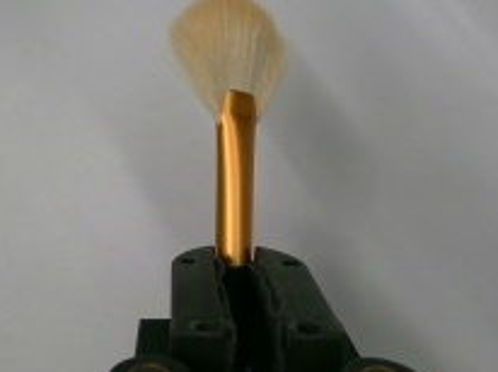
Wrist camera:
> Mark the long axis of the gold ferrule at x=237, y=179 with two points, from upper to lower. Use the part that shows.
x=240, y=90 and x=234, y=264
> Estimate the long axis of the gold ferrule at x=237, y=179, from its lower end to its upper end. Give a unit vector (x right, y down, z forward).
[0.03, -0.99, 0.10]
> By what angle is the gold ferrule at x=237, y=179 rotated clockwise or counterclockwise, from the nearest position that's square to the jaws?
2 degrees clockwise.
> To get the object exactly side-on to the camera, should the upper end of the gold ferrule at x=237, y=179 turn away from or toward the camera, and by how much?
Turn it 7 degrees toward the camera.
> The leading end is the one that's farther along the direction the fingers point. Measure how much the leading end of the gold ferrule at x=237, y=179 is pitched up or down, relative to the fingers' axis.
73 degrees up.
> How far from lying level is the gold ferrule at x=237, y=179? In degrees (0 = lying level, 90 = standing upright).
13 degrees.
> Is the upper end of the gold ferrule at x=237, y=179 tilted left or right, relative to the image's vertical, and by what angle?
2 degrees right.
